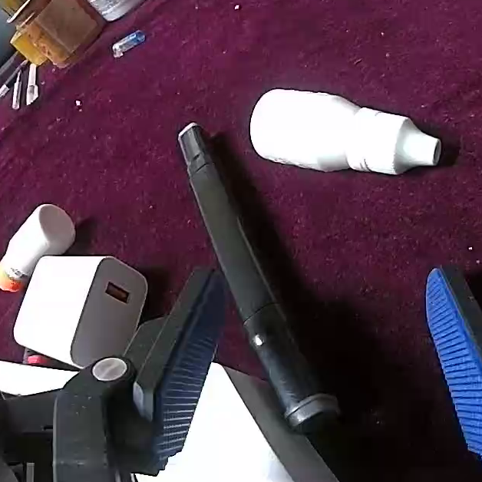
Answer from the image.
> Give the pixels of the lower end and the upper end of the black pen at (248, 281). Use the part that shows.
(319, 433) and (186, 125)
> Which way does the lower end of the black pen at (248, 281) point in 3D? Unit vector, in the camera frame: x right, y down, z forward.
x=0.29, y=0.67, z=-0.69
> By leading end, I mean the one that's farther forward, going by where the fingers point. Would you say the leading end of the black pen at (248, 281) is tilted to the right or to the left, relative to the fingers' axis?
to the left
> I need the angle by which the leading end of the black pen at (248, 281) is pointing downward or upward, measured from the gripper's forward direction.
upward by 21°
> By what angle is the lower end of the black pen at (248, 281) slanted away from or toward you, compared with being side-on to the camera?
toward me by 45°
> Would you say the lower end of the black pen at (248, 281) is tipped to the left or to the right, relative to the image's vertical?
to the right
